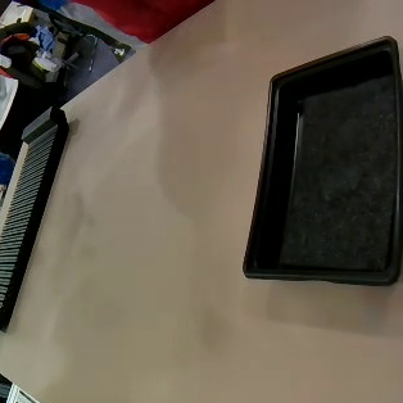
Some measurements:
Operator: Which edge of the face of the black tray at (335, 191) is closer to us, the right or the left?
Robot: the right edge
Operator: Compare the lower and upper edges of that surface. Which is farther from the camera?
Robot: the upper edge
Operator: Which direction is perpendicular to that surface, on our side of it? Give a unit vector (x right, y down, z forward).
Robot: (-0.74, -0.40, -0.54)
